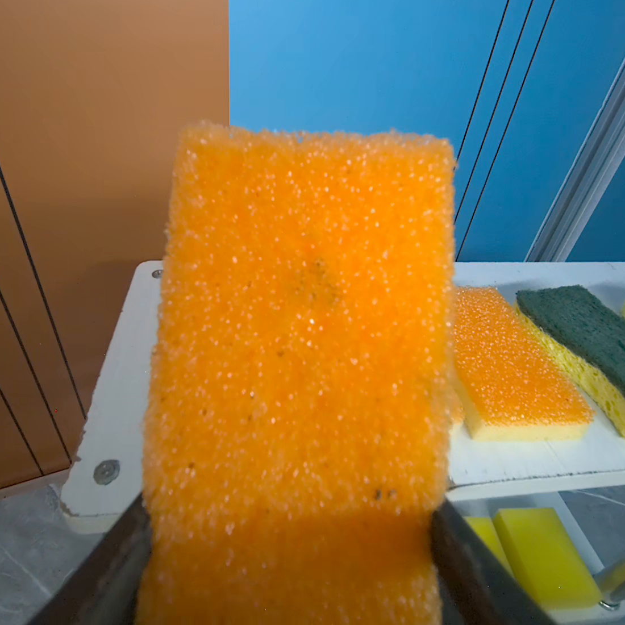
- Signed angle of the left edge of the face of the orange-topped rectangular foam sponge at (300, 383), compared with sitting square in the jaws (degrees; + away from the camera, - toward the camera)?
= 1
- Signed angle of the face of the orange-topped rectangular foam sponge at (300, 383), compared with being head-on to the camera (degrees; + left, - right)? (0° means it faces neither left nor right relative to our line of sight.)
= -2
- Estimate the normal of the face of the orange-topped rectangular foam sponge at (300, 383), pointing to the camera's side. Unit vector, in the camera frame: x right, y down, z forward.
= (0.06, -0.09, -0.99)
